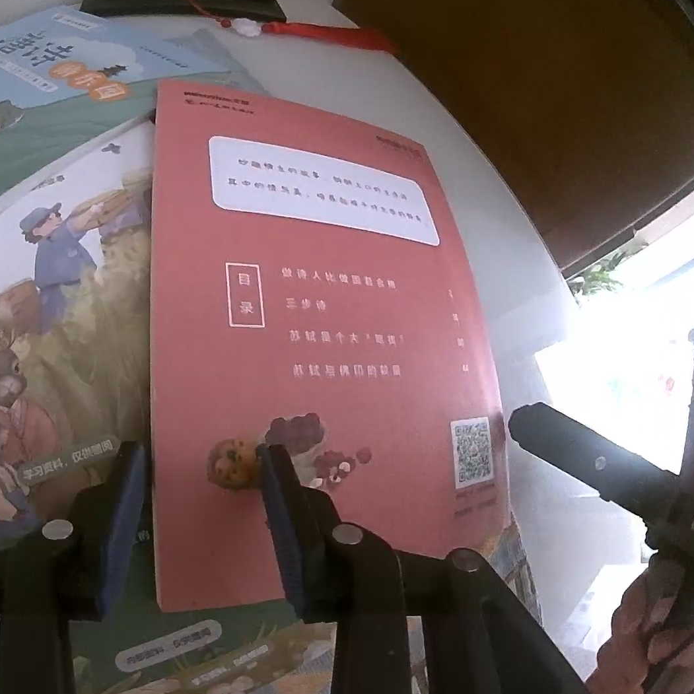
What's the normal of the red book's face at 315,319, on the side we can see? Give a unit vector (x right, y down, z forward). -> (0.50, -0.30, -0.81)
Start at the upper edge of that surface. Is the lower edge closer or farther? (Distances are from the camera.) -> closer
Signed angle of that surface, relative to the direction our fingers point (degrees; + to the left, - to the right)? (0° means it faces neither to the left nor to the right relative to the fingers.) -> -11
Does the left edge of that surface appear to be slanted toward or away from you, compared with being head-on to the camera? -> toward
